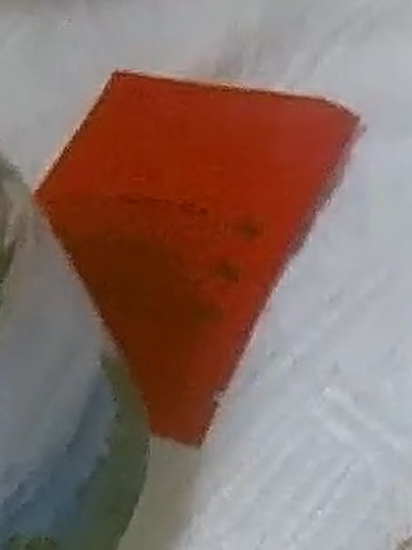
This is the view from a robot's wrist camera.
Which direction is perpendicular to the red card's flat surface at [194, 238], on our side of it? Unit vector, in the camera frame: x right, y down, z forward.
x=-0.22, y=-0.69, z=-0.69
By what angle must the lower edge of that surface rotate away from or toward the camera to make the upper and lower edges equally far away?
Turn it 47 degrees away from the camera.
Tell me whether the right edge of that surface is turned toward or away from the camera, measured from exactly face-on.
Toward.
